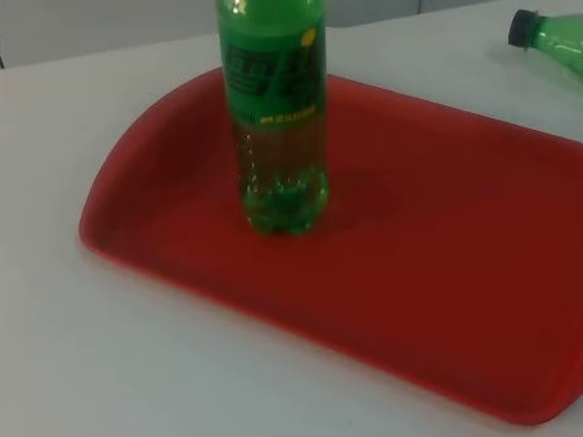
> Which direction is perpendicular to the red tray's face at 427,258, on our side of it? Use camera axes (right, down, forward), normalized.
(-0.04, -0.73, -0.68)
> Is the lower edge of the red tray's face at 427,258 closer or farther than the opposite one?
Closer
